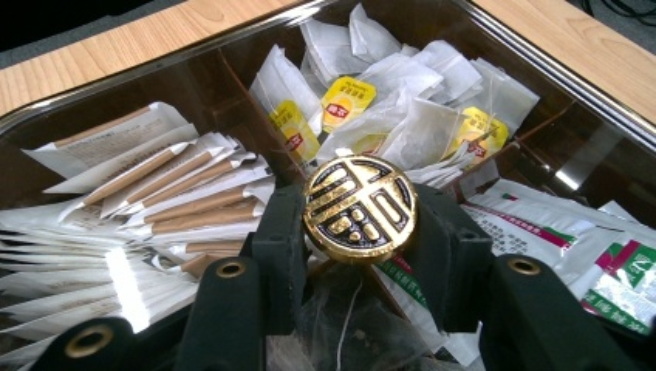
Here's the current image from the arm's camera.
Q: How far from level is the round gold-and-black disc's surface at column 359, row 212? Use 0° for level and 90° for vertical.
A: 3 degrees
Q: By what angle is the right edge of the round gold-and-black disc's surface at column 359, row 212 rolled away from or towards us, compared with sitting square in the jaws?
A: towards by 4 degrees
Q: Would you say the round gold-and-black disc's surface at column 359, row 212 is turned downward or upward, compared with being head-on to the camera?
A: up
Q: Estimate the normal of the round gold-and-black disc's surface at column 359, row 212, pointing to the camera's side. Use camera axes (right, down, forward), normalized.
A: [-0.06, -0.53, -0.84]
